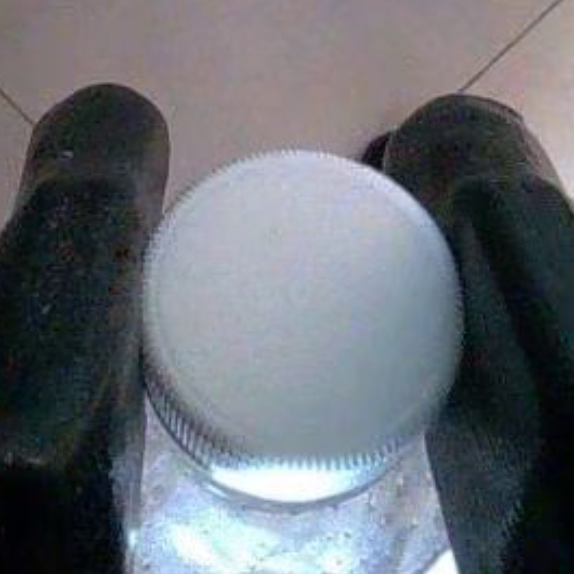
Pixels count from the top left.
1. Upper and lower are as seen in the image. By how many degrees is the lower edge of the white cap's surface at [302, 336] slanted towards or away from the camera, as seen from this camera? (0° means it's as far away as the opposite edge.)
towards the camera by 10°
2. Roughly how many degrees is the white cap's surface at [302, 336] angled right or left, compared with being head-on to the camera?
right by 6°
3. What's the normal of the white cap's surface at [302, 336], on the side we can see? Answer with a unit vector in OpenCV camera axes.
(0.09, -0.22, -0.97)
